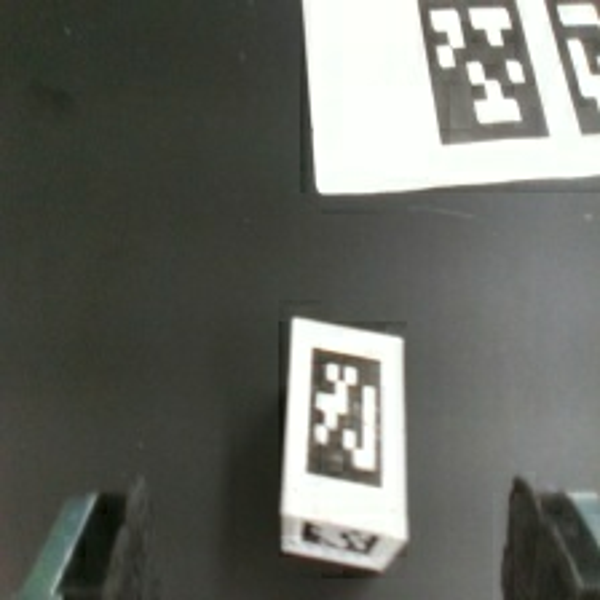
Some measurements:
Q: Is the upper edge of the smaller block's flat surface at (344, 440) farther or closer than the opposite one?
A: Farther.
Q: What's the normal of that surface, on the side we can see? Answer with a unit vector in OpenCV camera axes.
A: x=0.04, y=-0.48, z=-0.88
